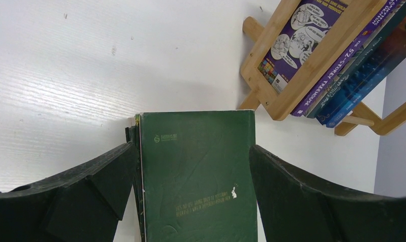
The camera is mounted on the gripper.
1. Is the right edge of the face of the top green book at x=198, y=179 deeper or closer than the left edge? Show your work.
Normal (right, down, forward): (0.57, 0.00, -0.82)
Result: Deeper
